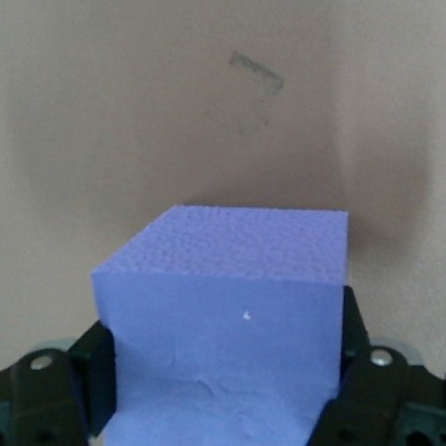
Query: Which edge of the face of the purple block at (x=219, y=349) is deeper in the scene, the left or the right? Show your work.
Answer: Normal (right, down, forward): x=-0.22, y=0.32, z=-0.92
Result: Left.
